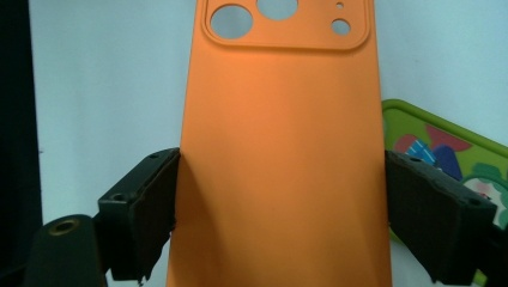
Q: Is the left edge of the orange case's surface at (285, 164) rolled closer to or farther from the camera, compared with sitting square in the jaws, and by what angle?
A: 2° farther
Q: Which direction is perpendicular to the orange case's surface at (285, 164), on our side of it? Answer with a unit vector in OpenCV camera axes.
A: x=-0.02, y=-0.19, z=-0.98
